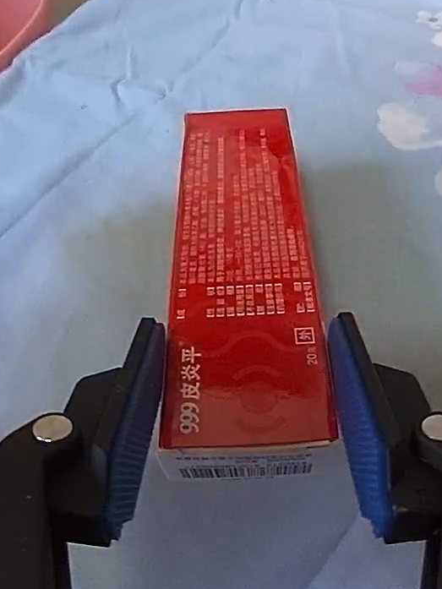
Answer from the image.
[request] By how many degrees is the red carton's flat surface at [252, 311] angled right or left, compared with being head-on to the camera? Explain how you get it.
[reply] Normal (right, down, forward): (-0.09, -0.60, -0.80)
Result: 3° left
